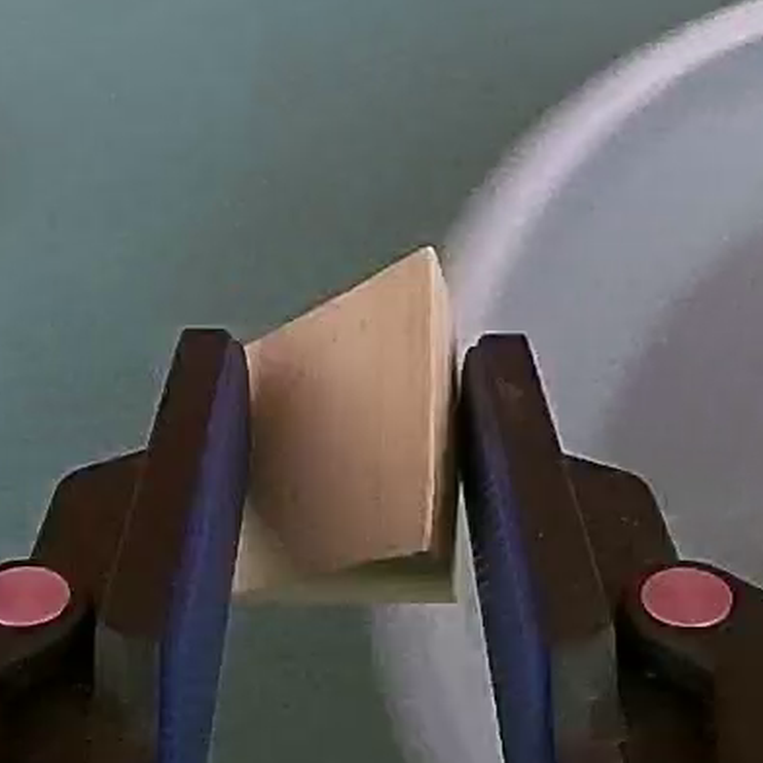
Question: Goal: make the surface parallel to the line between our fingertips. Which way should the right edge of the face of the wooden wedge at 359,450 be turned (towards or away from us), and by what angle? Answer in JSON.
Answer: {"turn": "away", "degrees": 45}

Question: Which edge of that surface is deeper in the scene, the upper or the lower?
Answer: The upper edge.

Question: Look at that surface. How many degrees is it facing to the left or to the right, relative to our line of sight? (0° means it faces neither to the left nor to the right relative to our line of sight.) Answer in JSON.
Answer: {"direction": "left", "degrees": 46}

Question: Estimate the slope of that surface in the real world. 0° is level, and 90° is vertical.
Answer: 37 degrees.

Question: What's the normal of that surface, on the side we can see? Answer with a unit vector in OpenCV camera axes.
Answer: x=-0.68, y=-0.33, z=-0.65

